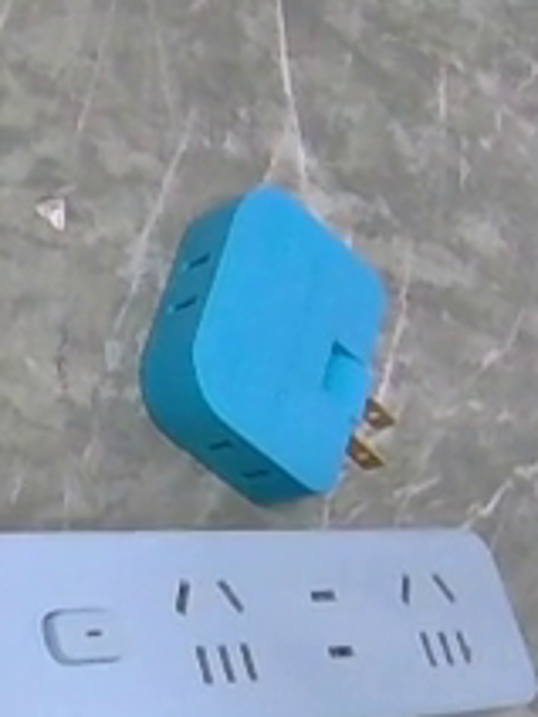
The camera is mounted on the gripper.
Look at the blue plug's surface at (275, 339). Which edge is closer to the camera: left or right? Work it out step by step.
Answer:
Normal (right, down, forward): (0.77, -0.24, -0.59)
Result: left
